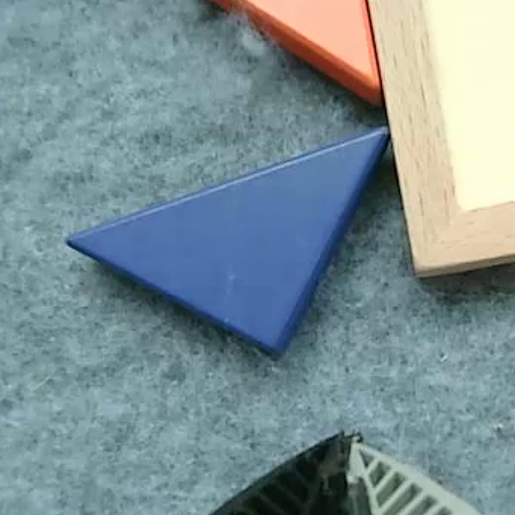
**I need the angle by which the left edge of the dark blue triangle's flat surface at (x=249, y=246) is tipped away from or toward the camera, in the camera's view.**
Away from the camera by 14 deg.

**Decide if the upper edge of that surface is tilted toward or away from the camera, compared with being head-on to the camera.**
Away from the camera.

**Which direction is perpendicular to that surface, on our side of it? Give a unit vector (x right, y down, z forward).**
x=-0.22, y=-0.19, z=-0.96

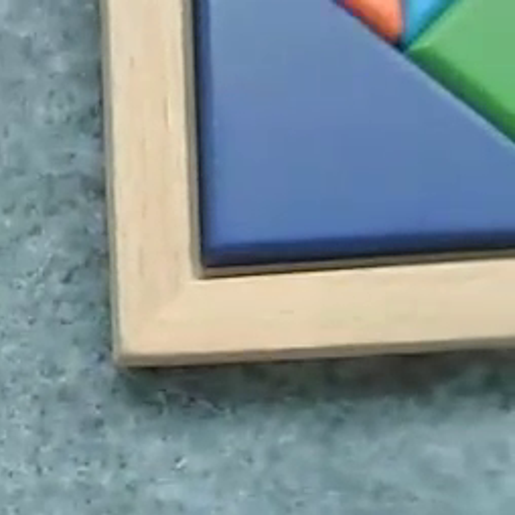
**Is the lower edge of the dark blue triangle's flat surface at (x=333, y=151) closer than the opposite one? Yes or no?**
Yes.

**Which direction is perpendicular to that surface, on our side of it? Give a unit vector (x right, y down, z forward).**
x=0.19, y=-0.25, z=-0.95

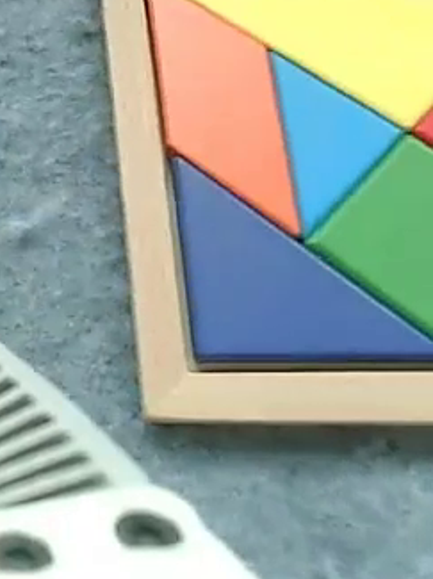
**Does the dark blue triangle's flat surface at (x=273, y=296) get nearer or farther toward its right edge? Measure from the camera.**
Farther.

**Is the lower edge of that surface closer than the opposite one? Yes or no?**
Yes.

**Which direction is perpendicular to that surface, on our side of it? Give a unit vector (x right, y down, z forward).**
x=0.10, y=-0.24, z=-0.96

